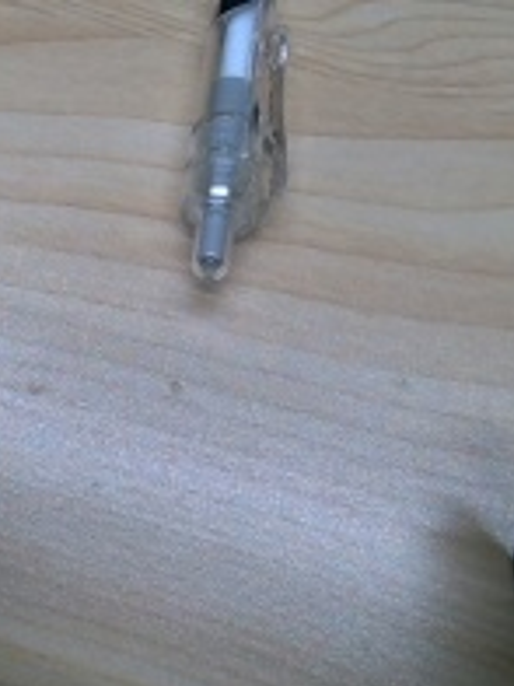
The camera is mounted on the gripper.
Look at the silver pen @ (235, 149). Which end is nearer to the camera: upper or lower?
the lower end

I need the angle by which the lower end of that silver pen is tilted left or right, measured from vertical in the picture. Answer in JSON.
{"direction": "left", "degrees": 9}

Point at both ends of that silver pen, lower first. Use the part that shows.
(213, 283) and (260, 0)

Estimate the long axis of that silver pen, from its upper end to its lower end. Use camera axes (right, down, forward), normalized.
[-0.11, 0.85, -0.51]

